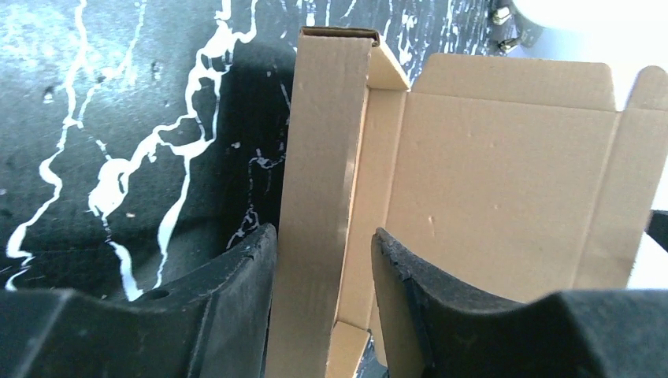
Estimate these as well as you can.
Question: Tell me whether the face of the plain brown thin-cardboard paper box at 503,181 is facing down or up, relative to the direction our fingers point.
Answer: up

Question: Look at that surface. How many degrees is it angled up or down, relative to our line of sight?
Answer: down by 8°

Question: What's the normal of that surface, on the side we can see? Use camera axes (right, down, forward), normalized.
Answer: x=-0.35, y=0.16, z=-0.92

